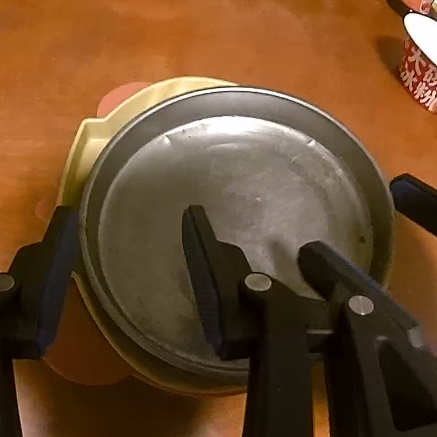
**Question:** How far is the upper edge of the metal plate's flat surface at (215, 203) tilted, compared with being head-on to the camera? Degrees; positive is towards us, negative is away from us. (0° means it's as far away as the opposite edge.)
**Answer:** -26

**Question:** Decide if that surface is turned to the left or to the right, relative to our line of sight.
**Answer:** Right

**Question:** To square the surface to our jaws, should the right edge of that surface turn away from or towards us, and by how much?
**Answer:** Turn it towards us by 1 degree

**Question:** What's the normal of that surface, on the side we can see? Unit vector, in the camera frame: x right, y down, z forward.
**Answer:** [0.23, -0.39, -0.89]

